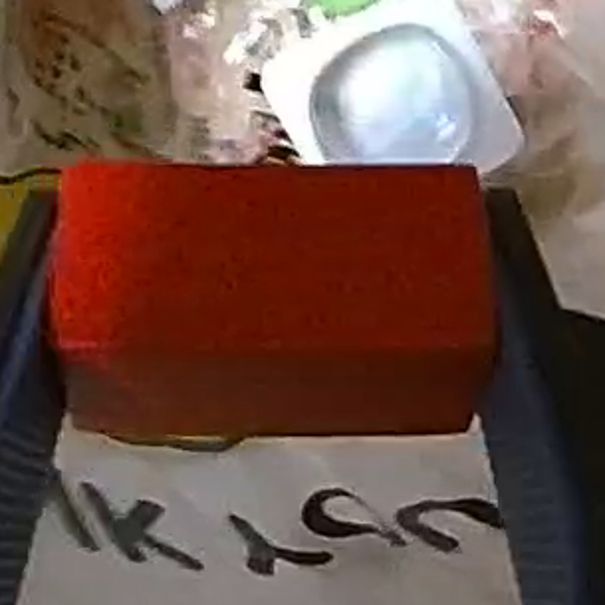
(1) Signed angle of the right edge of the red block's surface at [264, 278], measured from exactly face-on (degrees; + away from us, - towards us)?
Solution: 0
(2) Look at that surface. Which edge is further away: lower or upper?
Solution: the upper edge
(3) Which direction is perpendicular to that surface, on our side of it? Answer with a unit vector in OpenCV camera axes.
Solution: [0.02, -0.39, -0.92]
